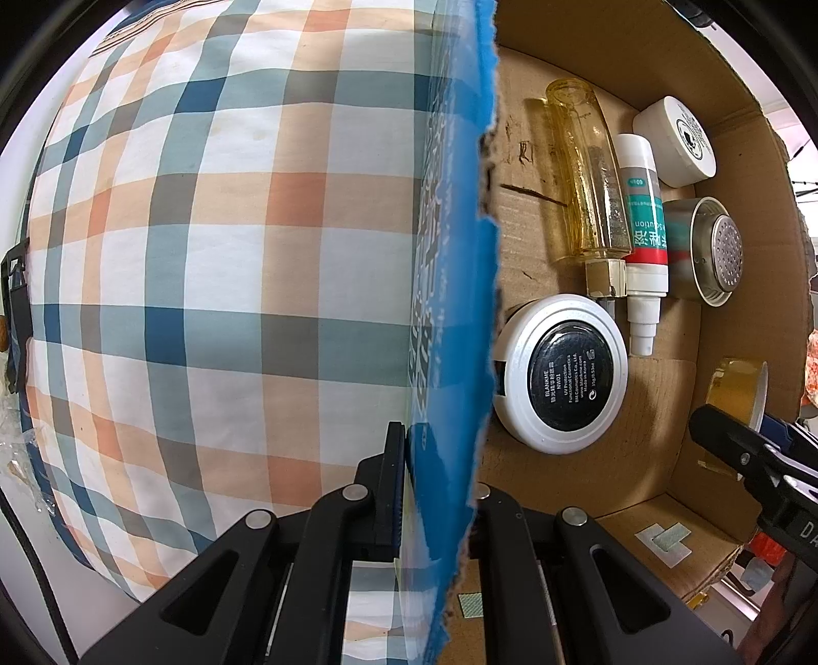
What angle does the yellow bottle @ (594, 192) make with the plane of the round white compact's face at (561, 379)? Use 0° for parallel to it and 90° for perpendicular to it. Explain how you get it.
Ends: upper (565, 78); lower (604, 310)
Axis, lower to upper (right, down, forward): [0.00, -1.00, -0.03]
Other normal: [0.11, -0.03, -0.99]
Result: 3°
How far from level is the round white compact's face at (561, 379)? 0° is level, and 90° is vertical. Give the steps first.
Normal (right, down, forward): [0.11, -0.03, -0.99]
Up: [0.11, 0.08, -0.99]
Result: 6°
